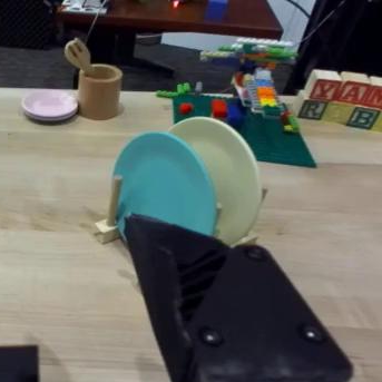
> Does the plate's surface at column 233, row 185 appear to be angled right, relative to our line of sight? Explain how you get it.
Normal (right, down, forward): x=-0.68, y=0.07, z=-0.73
Result: No.
